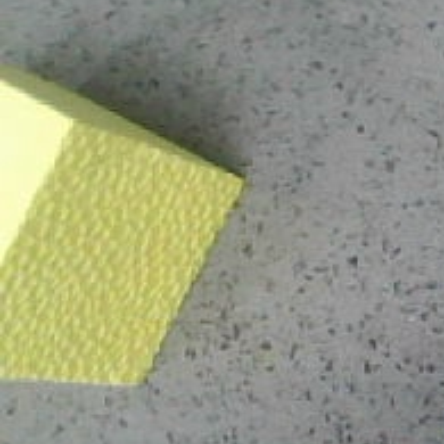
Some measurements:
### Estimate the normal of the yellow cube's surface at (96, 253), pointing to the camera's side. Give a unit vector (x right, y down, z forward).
(0.71, 0.41, -0.58)

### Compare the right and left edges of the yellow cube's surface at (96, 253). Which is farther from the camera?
the right edge

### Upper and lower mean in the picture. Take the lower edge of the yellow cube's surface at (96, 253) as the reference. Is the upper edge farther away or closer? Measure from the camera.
closer

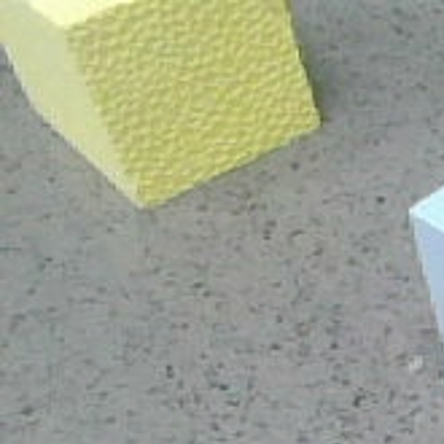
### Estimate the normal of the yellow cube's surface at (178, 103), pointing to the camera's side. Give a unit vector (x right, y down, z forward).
(0.48, 0.47, -0.74)

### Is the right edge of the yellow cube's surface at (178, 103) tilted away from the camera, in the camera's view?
yes

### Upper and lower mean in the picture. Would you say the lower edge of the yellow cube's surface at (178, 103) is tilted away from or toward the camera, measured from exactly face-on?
away from the camera

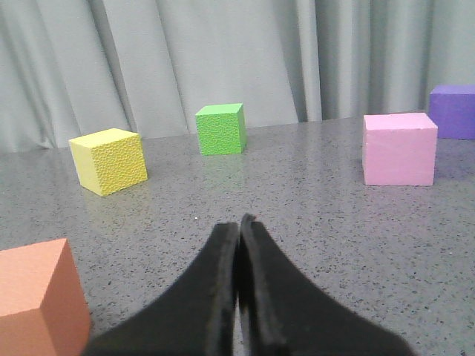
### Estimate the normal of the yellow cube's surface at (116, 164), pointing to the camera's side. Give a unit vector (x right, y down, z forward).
(0.69, 0.21, -0.69)

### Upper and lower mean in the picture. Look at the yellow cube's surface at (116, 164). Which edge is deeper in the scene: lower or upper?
the lower edge

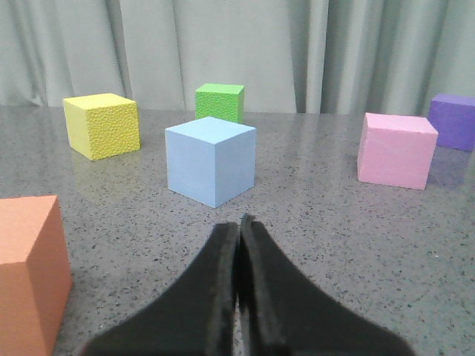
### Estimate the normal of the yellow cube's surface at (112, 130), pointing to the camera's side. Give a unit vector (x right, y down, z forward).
(0.69, 0.32, -0.65)

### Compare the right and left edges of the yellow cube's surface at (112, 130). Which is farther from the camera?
the right edge

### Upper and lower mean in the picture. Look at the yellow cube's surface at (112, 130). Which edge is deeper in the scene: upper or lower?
the lower edge

